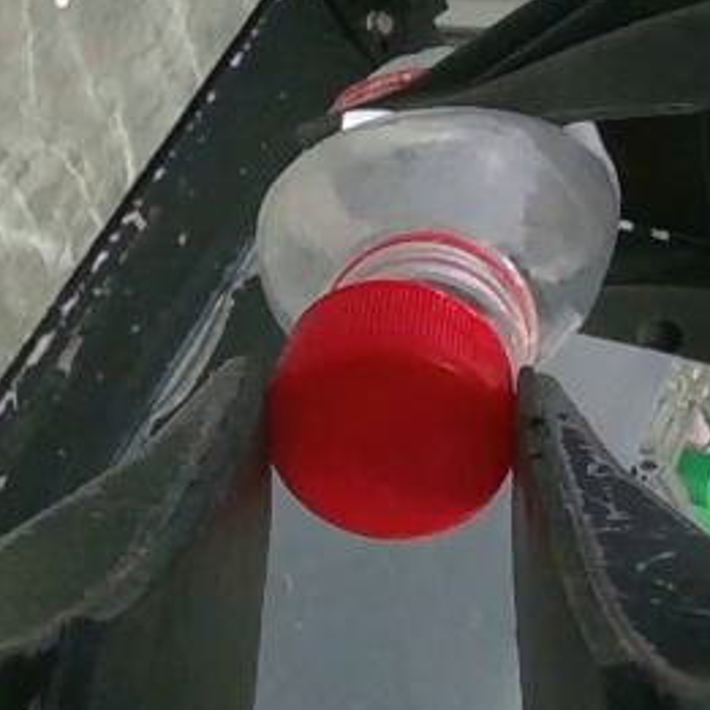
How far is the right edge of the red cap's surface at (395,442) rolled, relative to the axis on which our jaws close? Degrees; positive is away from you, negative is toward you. 0
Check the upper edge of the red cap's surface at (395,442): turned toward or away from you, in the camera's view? Toward me.
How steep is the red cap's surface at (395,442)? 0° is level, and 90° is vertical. 55 degrees.
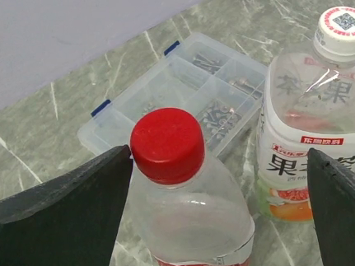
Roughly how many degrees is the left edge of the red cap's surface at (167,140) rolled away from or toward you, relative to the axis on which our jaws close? 3 degrees away from me.
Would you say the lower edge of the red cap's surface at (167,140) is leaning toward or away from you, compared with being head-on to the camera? Toward me.
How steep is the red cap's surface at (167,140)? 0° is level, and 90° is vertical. 2 degrees.
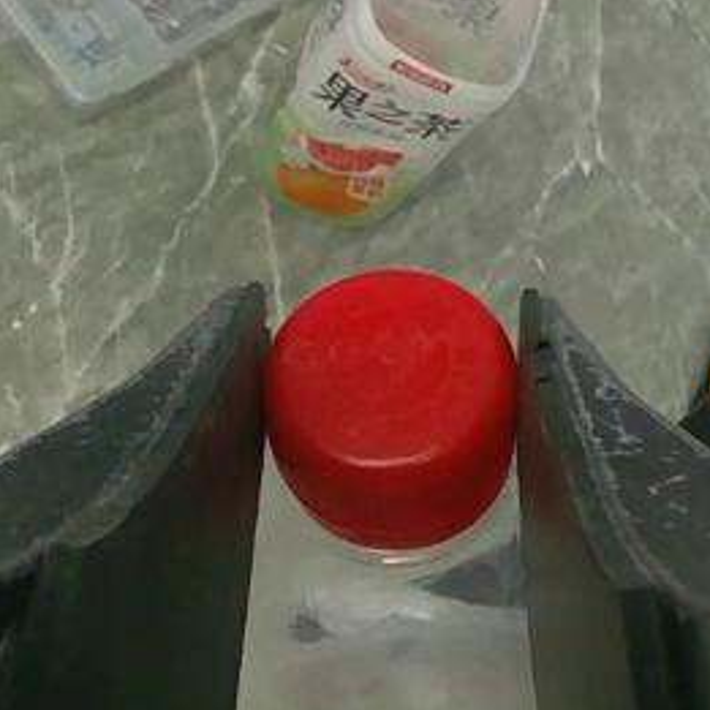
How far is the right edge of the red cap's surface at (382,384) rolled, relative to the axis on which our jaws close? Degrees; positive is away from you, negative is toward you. 4
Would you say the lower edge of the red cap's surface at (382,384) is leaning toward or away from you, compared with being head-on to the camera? Toward me.
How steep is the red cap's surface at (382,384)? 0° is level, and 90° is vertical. 21 degrees.
